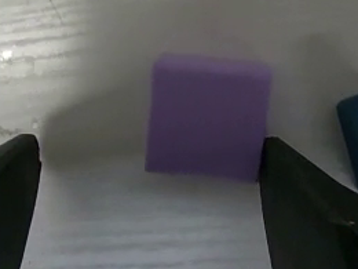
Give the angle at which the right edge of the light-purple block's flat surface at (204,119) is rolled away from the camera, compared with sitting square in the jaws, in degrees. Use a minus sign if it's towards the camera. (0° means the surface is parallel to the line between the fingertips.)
-8

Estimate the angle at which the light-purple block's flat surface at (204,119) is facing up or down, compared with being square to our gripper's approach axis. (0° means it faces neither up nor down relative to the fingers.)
38 degrees up

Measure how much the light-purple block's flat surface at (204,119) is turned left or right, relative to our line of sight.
5 degrees left

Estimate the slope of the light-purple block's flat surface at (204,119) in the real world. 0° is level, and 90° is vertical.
4 degrees

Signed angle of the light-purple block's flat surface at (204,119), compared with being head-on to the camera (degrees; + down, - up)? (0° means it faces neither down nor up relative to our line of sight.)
16

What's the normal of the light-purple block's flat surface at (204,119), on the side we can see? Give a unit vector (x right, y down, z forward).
[-0.13, 0.30, -0.95]

